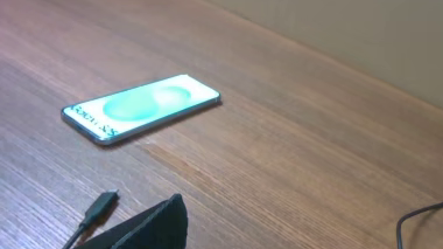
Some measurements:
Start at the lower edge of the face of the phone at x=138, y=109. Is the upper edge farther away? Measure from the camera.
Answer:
Yes.
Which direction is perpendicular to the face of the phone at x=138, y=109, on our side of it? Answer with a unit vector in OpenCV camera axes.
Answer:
(0.10, -0.83, -0.55)
